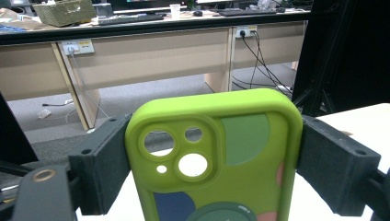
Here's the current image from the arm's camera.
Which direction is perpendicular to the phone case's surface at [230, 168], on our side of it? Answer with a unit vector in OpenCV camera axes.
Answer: [0.06, 0.37, -0.93]
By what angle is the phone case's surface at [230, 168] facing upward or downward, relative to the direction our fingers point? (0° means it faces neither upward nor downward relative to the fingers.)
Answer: Down by 4°.
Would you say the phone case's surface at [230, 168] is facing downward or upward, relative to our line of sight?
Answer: Down.
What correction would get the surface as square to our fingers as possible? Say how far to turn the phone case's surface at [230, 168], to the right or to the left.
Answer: Turn it left by 3°.
